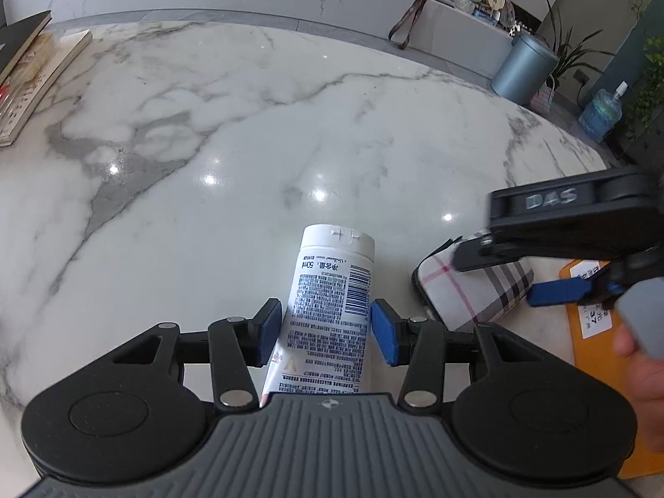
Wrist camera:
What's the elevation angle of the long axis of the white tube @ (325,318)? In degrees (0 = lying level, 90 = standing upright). 11°
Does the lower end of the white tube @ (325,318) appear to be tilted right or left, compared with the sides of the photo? left
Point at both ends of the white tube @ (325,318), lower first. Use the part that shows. (306,409) and (343,226)
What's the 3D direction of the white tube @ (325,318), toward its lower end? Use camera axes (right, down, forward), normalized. (-0.19, 0.92, -0.34)
